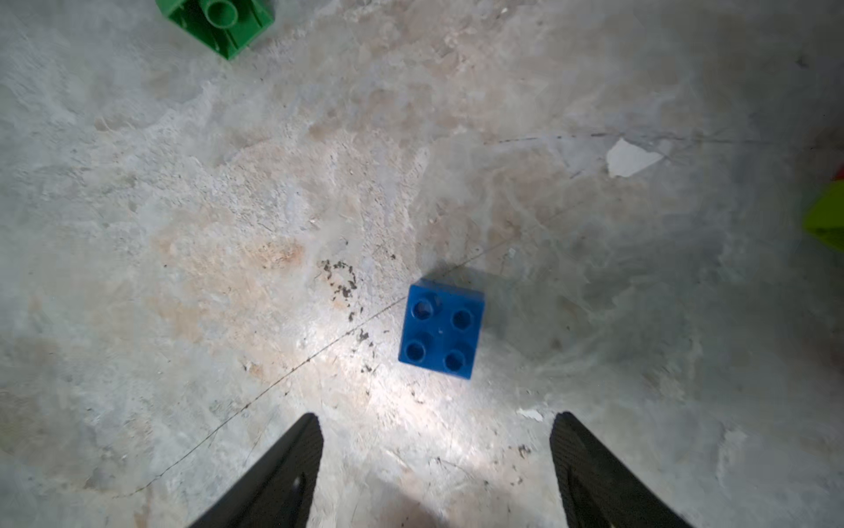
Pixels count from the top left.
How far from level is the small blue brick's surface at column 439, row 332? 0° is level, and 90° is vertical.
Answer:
1°
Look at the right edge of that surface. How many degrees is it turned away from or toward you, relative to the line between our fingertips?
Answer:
Toward by 7°
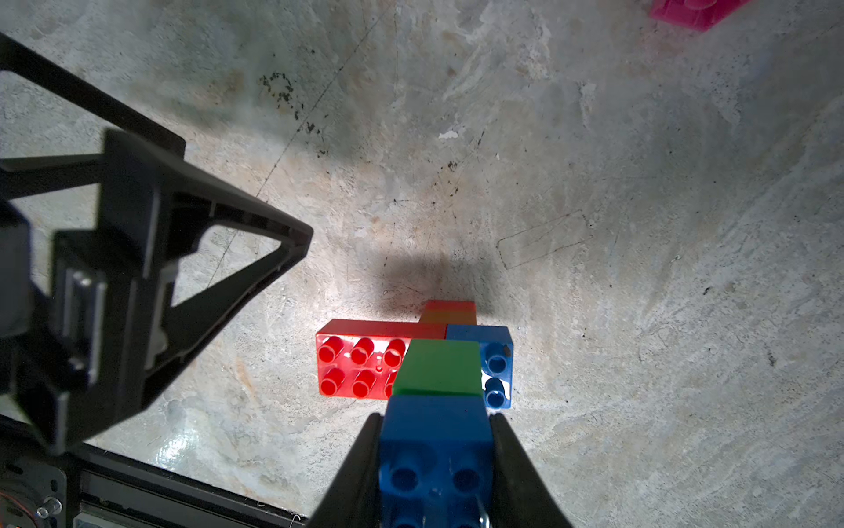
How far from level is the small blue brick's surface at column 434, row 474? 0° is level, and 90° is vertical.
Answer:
12°
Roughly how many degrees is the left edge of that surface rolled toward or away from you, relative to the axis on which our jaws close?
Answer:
Toward by 1°
